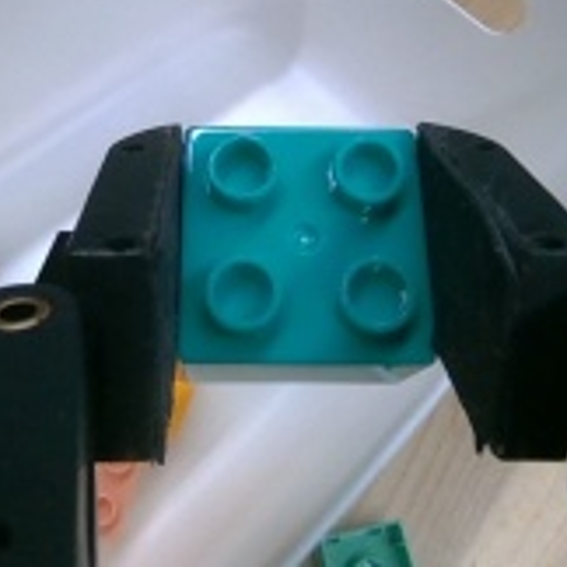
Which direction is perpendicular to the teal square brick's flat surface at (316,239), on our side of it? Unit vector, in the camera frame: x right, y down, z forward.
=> x=0.05, y=-0.16, z=-0.99
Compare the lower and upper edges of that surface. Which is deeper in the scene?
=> The upper edge.
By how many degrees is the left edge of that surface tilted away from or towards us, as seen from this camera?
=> Towards us by 6 deg.
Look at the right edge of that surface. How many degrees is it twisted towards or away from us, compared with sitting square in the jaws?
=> Towards us by 1 deg.
